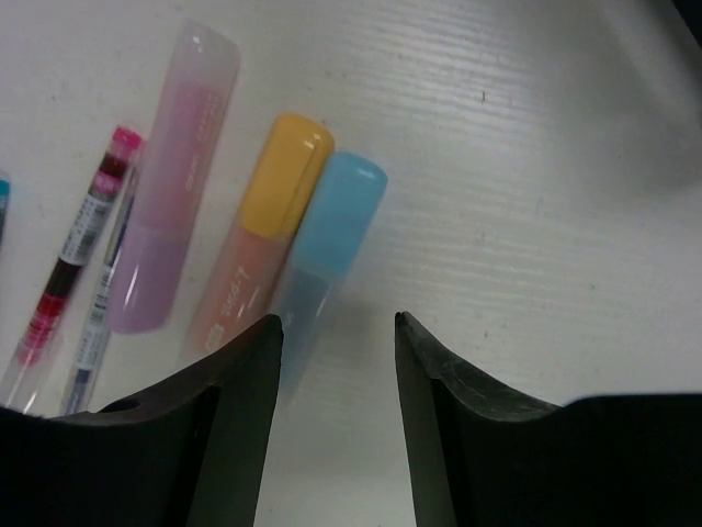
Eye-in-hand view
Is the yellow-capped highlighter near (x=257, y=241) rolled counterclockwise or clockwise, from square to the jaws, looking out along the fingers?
clockwise
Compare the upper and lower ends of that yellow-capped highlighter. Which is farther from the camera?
the lower end
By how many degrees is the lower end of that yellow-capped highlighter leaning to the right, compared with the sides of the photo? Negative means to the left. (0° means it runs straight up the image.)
-25
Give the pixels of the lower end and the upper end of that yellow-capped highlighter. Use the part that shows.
(x=200, y=365) and (x=313, y=121)
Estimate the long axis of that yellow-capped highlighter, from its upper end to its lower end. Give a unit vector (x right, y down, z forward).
[-0.46, 0.83, 0.32]
